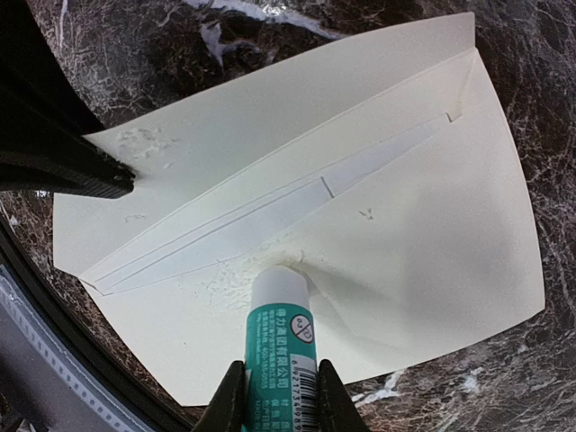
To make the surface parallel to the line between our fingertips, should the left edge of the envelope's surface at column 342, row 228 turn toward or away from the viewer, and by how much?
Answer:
turn it toward the viewer by 14°
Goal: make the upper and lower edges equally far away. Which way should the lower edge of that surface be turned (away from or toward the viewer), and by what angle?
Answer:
turn it toward the viewer by 20°
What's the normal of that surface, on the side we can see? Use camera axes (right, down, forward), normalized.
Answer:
x=-0.22, y=0.31, z=-0.93
